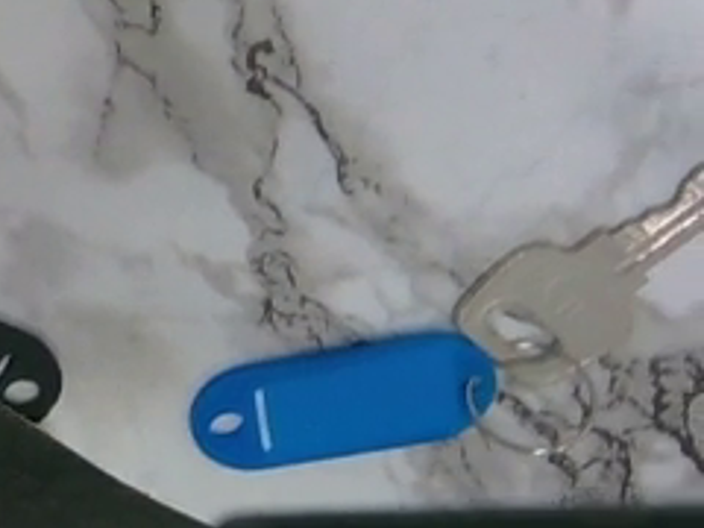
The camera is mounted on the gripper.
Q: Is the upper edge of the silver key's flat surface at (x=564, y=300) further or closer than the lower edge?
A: closer
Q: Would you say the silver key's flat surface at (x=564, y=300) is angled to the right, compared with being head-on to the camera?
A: yes
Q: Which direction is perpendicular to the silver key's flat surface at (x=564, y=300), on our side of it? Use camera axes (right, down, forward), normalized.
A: x=0.36, y=0.50, z=-0.78
